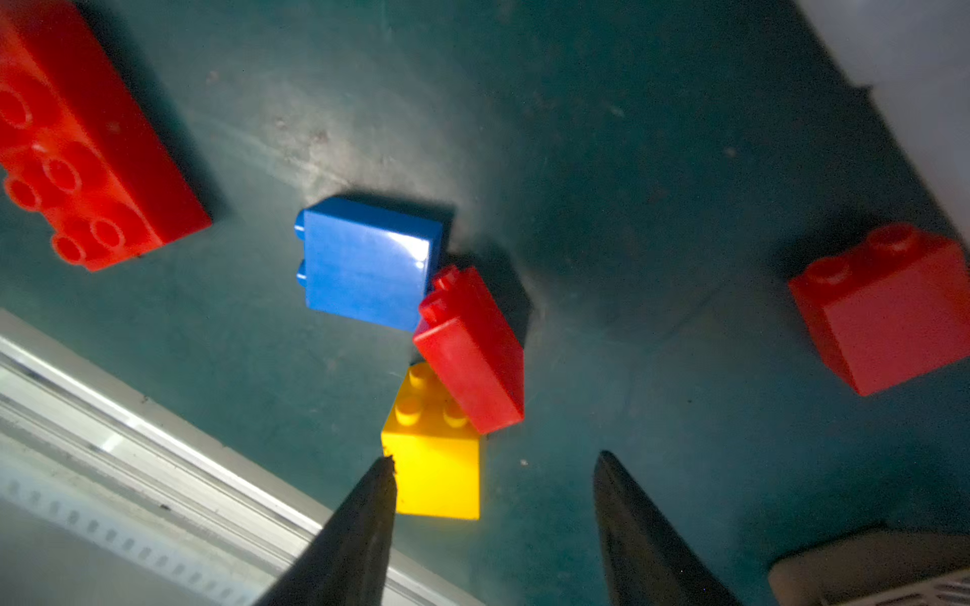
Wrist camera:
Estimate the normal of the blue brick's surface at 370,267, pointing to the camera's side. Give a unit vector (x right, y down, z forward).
[-0.08, 0.49, -0.87]
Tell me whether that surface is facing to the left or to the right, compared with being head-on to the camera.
left
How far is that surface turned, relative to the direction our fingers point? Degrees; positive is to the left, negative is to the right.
5
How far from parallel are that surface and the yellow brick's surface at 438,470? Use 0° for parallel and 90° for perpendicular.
1°
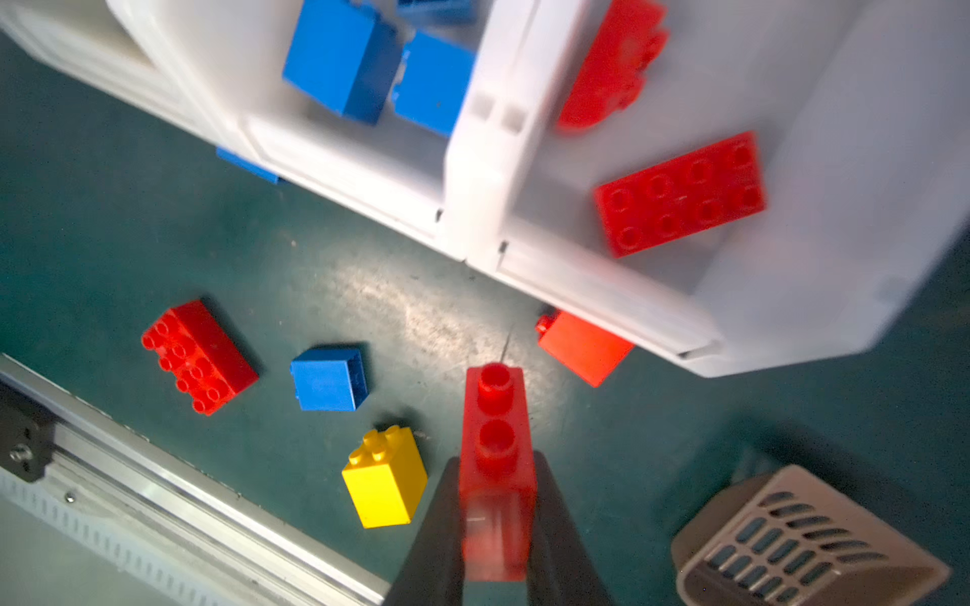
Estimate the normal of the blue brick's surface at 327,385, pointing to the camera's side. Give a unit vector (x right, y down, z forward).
[-0.16, 0.29, -0.95]
